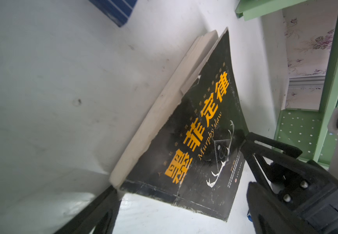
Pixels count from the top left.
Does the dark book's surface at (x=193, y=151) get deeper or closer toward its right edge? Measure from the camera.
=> deeper
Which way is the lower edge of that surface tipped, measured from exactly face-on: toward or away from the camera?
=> away
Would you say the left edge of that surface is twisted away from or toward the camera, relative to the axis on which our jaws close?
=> toward
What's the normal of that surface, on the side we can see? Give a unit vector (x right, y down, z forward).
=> [0.61, 0.19, -0.77]
